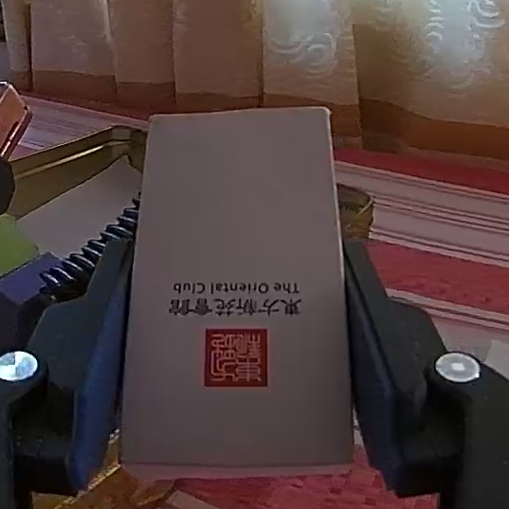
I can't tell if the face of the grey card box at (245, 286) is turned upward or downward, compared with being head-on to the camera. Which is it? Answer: Up.
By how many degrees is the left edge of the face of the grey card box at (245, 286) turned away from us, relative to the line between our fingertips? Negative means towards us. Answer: 5
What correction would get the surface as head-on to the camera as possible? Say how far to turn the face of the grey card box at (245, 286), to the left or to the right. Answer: Turn it 3° right.
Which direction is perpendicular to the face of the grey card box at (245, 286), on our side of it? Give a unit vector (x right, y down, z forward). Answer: (-0.04, -0.42, -0.91)
